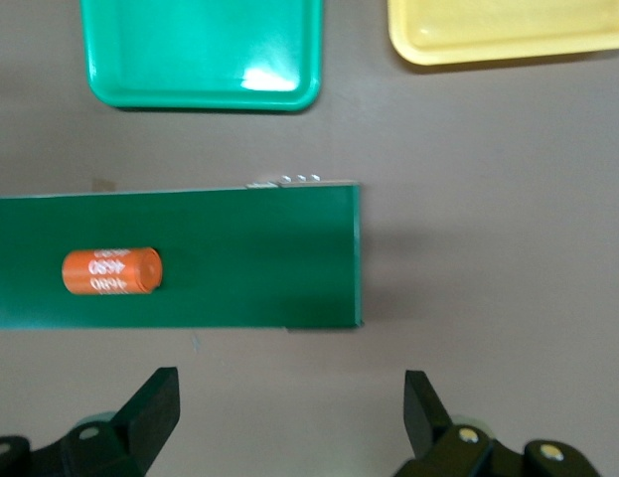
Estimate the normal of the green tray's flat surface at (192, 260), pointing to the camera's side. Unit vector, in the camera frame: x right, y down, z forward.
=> x=-0.08, y=0.19, z=-0.98
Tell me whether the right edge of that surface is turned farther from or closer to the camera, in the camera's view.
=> Closer
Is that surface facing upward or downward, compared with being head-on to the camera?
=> Down
